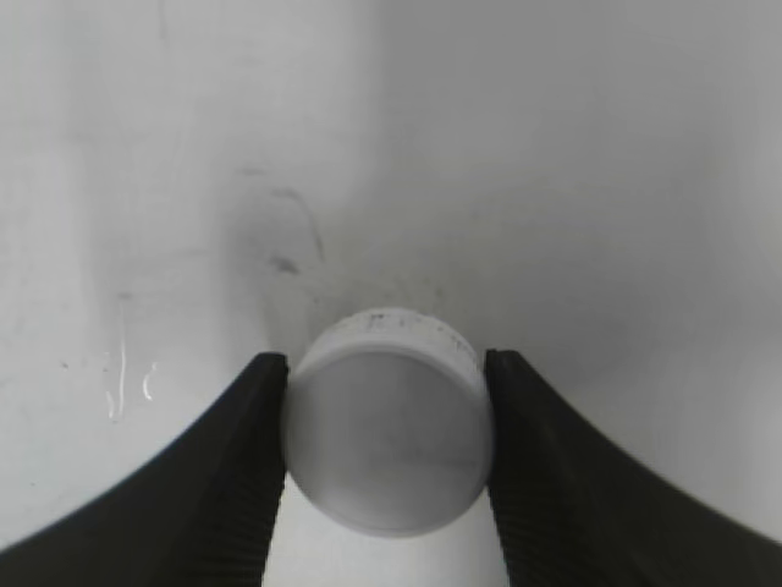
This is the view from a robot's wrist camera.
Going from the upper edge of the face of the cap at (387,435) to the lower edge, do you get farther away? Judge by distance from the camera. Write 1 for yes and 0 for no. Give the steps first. Normal (right, down, forward): x=-0.11, y=0.18, z=-0.98
Result: 1
